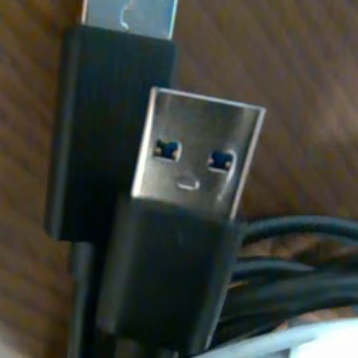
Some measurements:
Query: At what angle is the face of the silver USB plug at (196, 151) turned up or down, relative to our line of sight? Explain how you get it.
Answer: Normal (right, down, forward): (0.10, 0.09, -0.99)
Result: Down by 2°.
